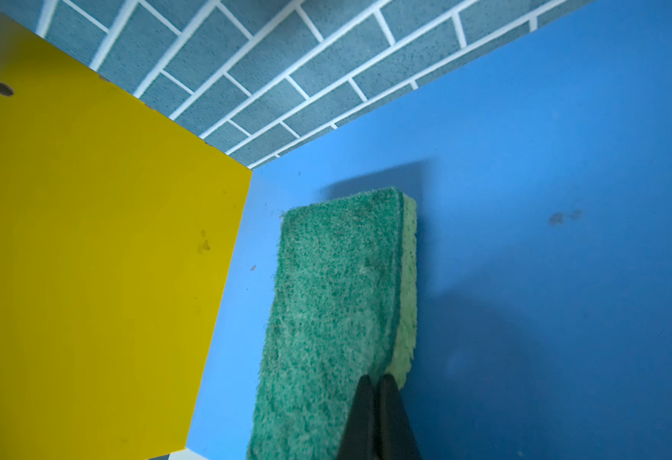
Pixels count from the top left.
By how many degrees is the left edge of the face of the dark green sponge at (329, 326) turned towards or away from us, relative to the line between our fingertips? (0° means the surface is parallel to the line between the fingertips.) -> Away from us by 33 deg.
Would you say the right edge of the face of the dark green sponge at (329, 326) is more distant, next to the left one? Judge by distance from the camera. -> No.
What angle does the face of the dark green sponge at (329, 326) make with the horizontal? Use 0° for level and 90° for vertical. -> 1 deg.
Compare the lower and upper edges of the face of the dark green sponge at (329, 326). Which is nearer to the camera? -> The lower edge.
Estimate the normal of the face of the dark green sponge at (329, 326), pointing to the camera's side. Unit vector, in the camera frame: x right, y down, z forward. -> (-0.64, -0.37, -0.67)
